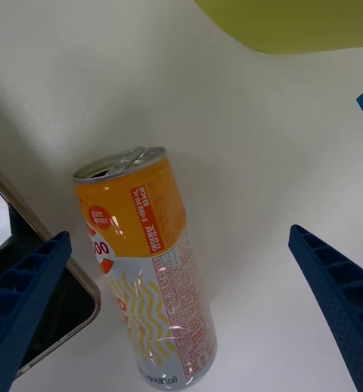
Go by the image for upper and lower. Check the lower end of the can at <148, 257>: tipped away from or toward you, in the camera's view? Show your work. Ends: lower <188, 386>; upper <116, 153>
Axis, upper to lower (right, down, forward): (0.25, 0.91, 0.33)
Result: Away from me.
